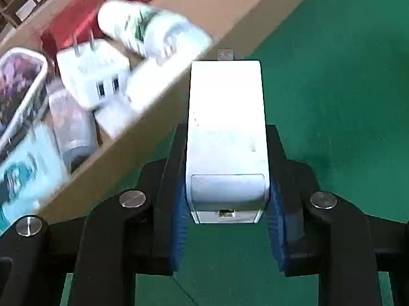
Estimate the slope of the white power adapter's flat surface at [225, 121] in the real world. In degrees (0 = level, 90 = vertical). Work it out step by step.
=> Normal (right, down, forward): x=-0.08, y=-0.43, z=-0.90
Up: x=-0.37, y=-0.43, z=-0.82
Result: 17 degrees.
